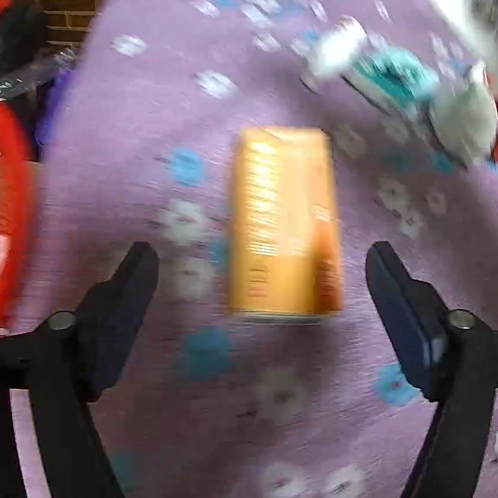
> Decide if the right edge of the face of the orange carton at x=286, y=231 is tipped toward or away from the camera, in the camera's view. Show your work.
Normal (right, down, forward): x=0.10, y=-0.34, z=-0.93
Result: Away
